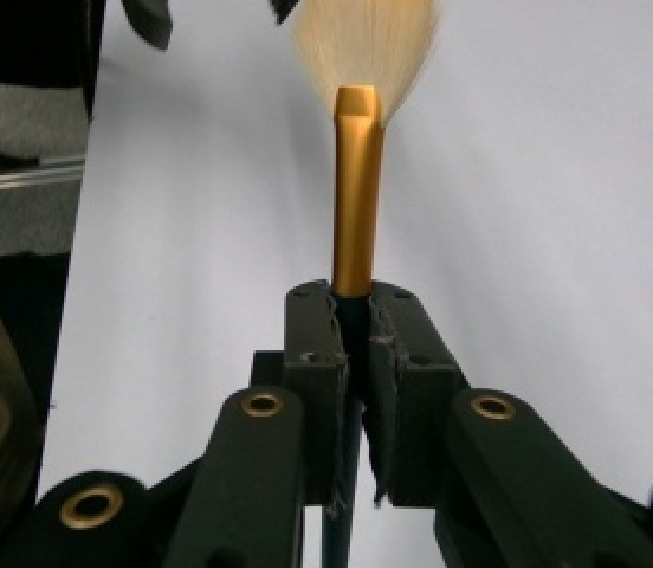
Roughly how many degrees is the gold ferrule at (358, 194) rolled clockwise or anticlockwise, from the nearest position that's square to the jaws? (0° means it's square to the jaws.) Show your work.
Ends: lower (357, 297); upper (358, 86)
Axis, upper to lower (right, down, forward): (0.02, 0.92, 0.40)
Fingers: (-0.06, -0.31, 0.95)
Result: anticlockwise by 3°
